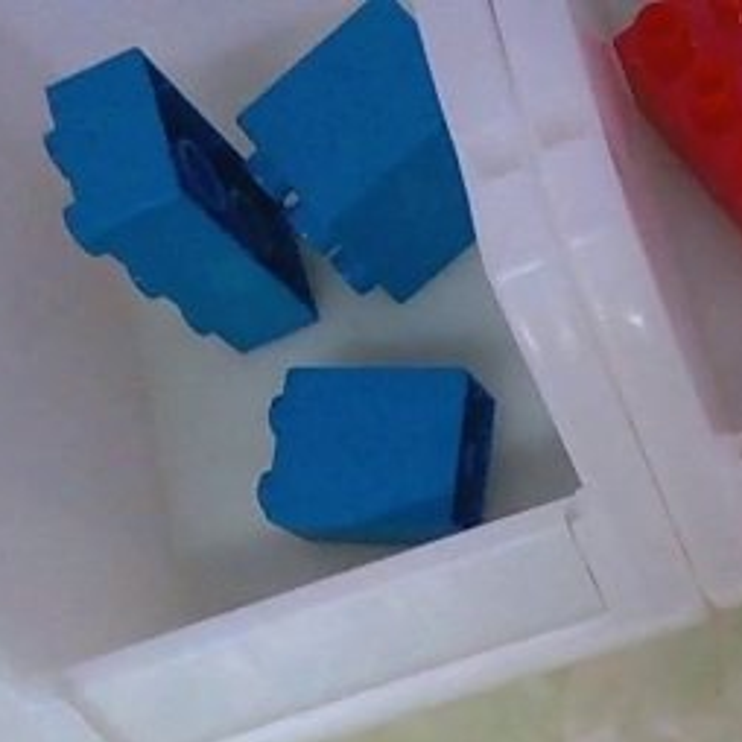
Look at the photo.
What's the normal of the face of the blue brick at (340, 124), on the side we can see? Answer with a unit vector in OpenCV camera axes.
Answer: x=-0.43, y=-0.37, z=-0.83
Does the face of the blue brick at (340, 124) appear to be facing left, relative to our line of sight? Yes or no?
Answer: yes
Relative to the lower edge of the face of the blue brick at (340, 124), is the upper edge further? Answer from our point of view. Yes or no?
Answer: yes
